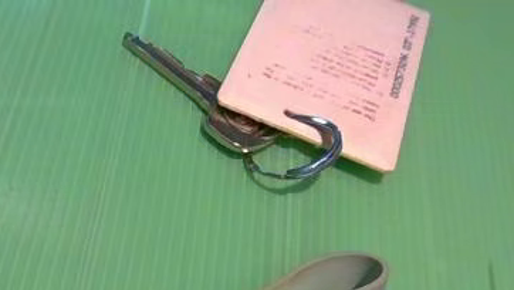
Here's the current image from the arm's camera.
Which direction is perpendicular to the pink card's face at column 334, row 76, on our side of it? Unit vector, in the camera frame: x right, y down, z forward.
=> x=0.34, y=-0.68, z=-0.65
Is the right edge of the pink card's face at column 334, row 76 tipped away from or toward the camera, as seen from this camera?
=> Away from the camera.
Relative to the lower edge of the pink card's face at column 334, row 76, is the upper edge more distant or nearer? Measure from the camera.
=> More distant.
